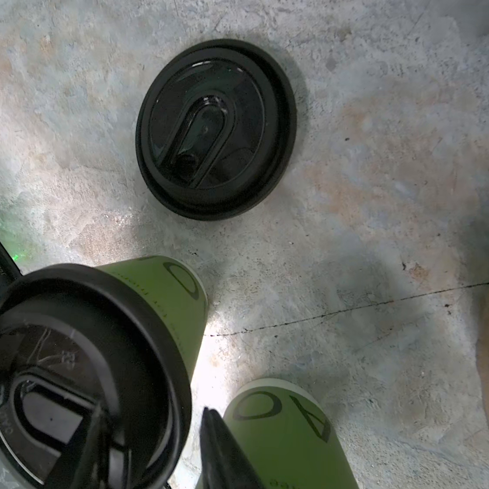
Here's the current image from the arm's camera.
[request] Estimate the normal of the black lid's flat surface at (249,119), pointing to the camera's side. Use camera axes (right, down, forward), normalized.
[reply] x=-0.09, y=0.08, z=-0.99
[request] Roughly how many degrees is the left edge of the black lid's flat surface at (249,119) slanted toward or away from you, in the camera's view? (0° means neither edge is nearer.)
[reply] 5 deg away
